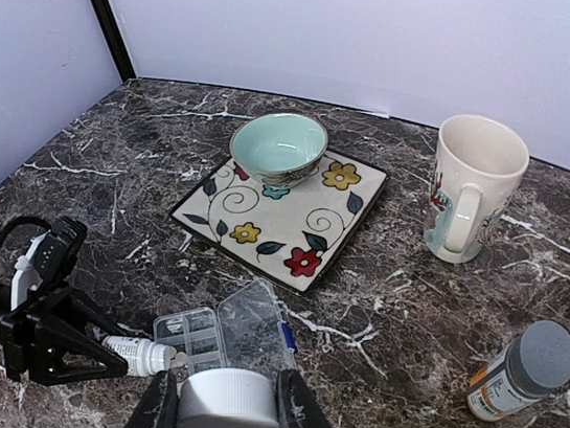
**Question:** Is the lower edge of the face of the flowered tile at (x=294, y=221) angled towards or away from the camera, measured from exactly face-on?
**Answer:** towards

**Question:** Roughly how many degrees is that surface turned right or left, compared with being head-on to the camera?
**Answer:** 7 degrees left

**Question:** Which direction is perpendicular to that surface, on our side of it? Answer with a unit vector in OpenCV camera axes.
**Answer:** [-0.11, -0.68, -0.73]

